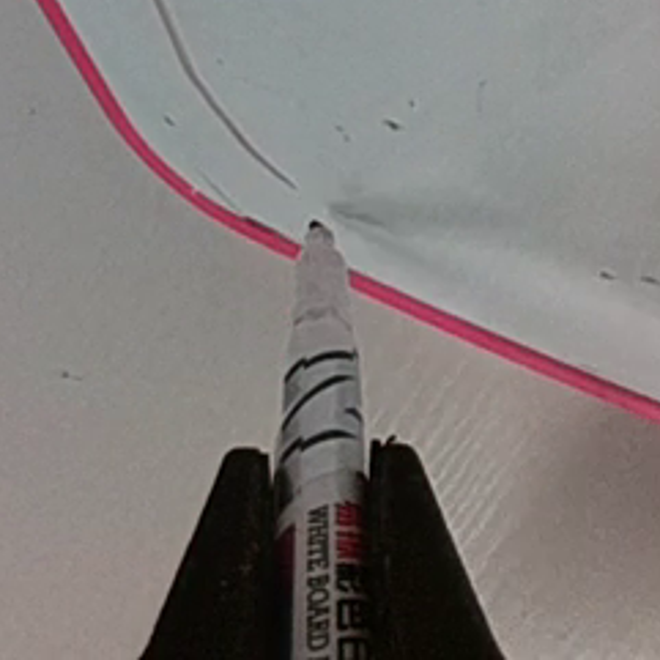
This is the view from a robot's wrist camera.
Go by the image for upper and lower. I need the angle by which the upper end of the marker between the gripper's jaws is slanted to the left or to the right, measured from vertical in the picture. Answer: to the right by 1 degree
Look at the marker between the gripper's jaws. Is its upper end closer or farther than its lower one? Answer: farther
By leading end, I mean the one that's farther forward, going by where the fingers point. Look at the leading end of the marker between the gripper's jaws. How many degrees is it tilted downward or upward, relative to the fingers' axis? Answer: downward by 14 degrees
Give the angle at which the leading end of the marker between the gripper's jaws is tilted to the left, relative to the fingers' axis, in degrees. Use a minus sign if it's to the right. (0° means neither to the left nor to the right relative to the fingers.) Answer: 0
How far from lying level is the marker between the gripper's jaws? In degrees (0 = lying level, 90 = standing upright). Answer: 45 degrees
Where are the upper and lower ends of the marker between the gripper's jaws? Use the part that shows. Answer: (325, 223) and (318, 659)
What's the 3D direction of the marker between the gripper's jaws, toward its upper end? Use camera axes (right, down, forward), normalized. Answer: (0.00, -0.54, 0.84)
